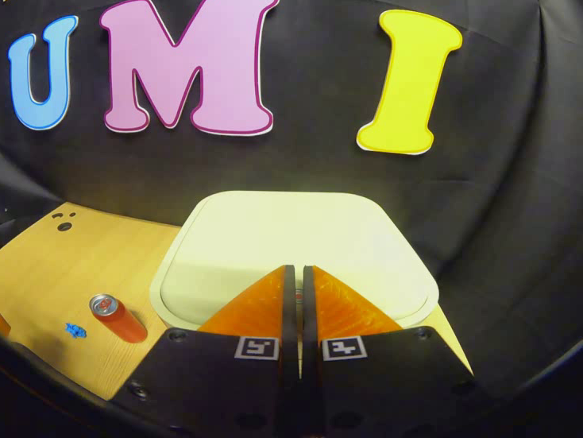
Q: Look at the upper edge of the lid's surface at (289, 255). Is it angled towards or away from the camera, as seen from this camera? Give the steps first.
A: Normal (right, down, forward): x=0.05, y=-0.84, z=-0.54
Result: away
